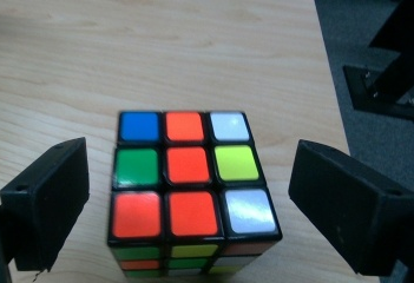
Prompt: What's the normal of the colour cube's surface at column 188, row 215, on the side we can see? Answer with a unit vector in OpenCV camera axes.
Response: (0.15, -0.59, -0.79)

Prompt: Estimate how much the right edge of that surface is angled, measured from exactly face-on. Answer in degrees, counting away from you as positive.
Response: 6

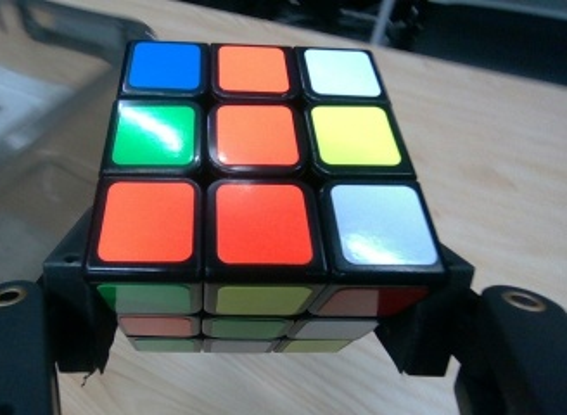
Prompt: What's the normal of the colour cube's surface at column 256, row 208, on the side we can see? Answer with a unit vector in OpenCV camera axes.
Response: (0.20, -0.48, -0.85)

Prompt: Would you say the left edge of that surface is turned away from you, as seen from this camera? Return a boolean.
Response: false

